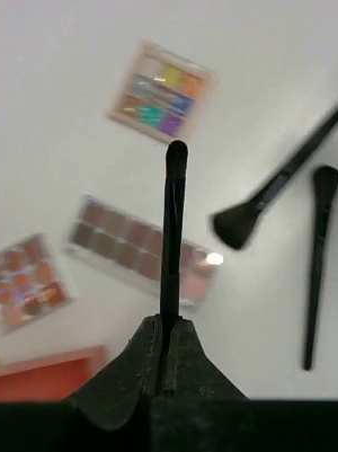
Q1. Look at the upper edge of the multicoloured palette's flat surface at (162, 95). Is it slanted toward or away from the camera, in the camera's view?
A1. Away

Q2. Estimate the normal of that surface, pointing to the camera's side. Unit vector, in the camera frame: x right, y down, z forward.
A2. (-0.09, -0.10, -0.99)

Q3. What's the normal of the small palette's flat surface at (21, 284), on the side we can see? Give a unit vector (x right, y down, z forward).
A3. (-0.10, -0.11, -0.99)

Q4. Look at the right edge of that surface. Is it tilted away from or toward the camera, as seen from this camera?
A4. Toward

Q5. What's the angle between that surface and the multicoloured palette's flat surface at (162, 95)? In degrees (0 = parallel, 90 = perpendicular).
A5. 1°

